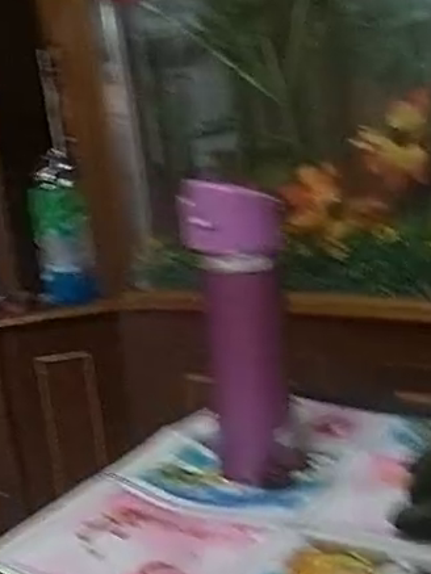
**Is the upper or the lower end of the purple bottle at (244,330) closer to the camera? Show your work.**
Ends: lower (255,485); upper (228,176)
Axis, upper to lower (right, down, forward): x=0.08, y=0.99, z=0.15
Result: upper

